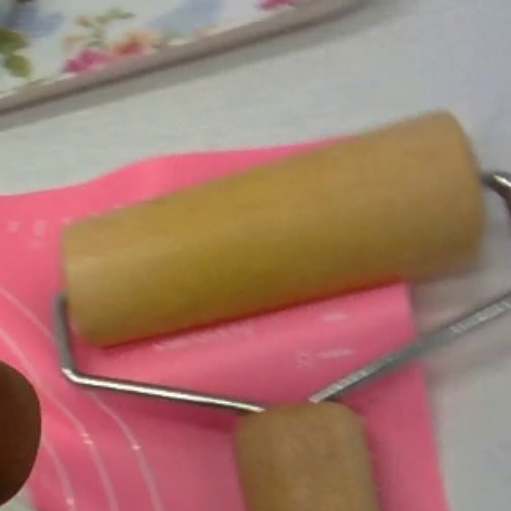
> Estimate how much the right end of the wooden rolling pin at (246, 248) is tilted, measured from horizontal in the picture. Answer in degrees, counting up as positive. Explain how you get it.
Ends: right (481, 177); left (67, 301)
Result: 17
